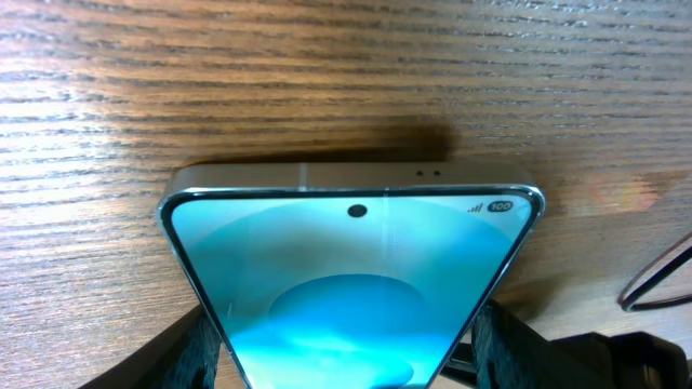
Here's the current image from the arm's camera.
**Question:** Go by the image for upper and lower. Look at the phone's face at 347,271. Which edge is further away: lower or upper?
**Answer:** the lower edge

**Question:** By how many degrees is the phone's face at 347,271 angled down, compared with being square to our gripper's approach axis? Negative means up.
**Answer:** 17

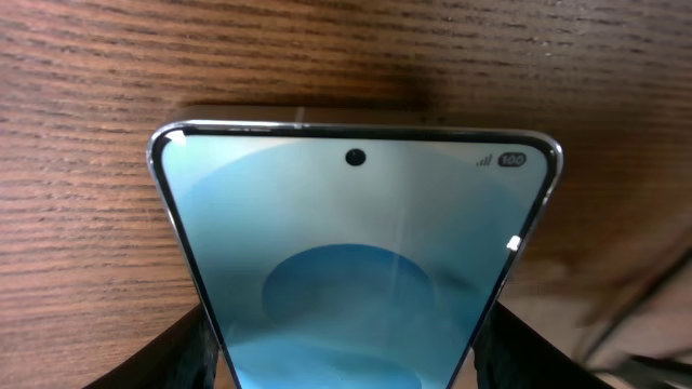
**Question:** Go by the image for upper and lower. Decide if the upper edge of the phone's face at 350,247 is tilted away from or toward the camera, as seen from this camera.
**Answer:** toward the camera

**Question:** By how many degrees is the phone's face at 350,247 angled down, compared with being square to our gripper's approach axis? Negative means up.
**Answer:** 10

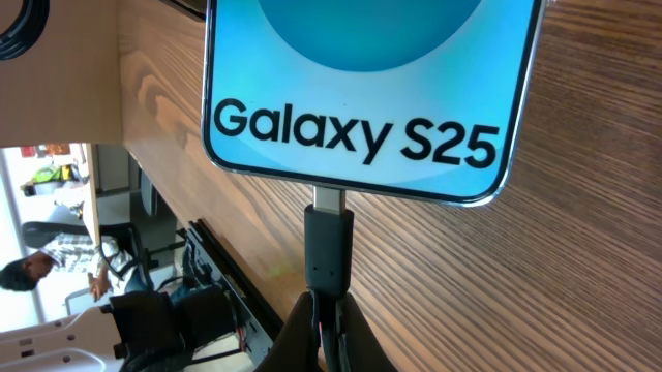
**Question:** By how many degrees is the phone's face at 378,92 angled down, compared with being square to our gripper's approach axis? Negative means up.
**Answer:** -16

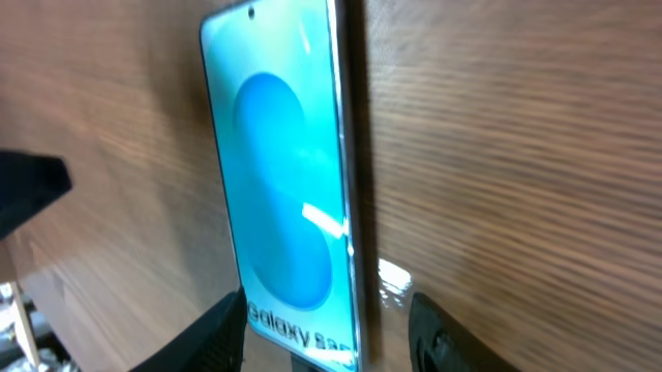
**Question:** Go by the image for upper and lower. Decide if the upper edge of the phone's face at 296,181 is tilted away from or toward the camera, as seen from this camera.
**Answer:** toward the camera

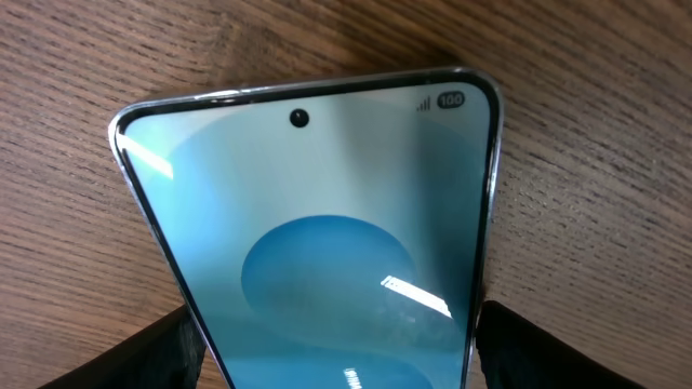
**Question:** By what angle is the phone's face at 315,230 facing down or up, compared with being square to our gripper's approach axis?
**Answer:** 4° down

